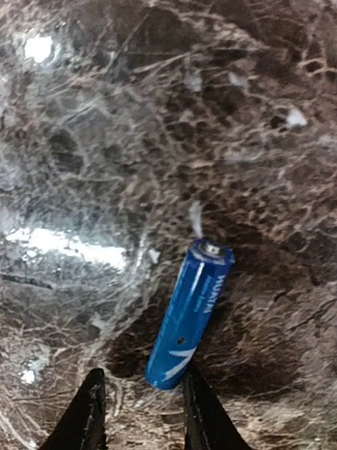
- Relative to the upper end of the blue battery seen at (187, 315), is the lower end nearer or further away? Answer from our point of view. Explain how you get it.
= Ends: lower (159, 388); upper (214, 242)
Axis, upper to lower (right, down, forward): [-0.24, 0.88, 0.40]
Result: further away
